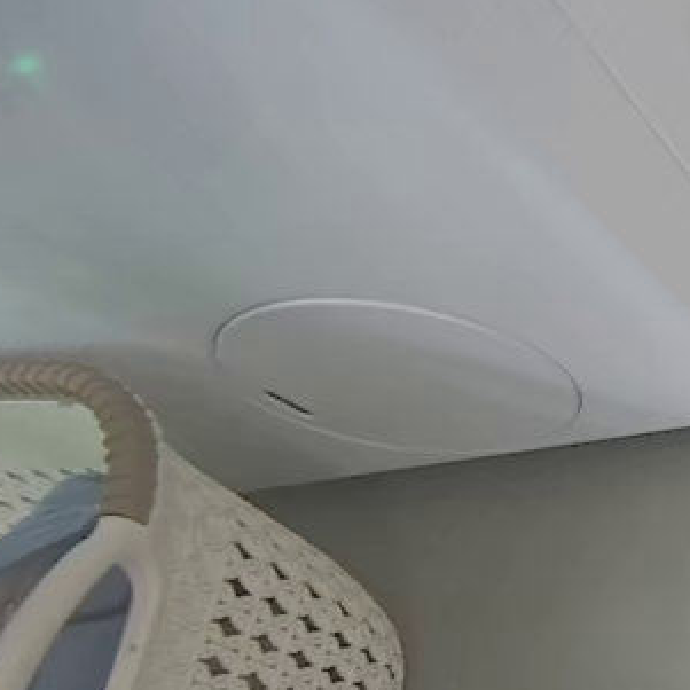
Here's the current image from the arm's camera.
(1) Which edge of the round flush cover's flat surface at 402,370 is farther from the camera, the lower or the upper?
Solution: the lower edge
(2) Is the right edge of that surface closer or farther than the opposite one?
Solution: closer
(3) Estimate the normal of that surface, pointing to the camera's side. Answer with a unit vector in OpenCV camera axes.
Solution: [-0.26, 0.85, -0.46]
